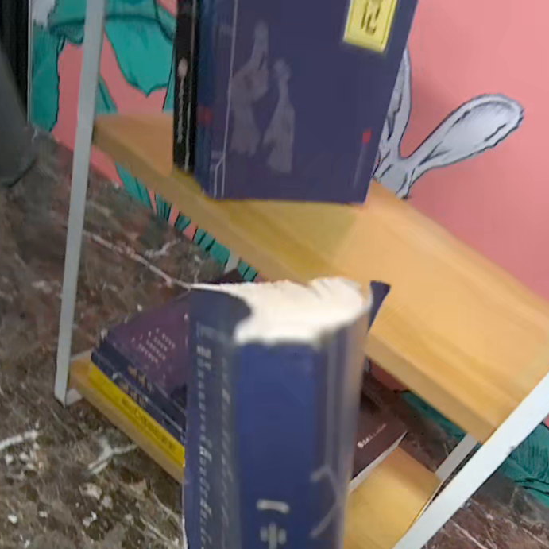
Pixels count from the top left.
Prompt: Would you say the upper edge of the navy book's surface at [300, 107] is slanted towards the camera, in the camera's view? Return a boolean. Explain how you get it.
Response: Normal (right, down, forward): [0.64, 0.31, -0.70]
Result: True

